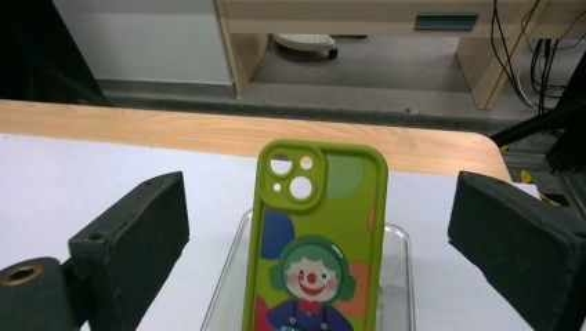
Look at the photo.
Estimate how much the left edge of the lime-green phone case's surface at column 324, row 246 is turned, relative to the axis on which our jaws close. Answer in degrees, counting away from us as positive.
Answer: 11
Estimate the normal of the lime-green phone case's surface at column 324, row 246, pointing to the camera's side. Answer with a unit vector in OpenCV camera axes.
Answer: x=-0.18, y=-0.07, z=-0.98
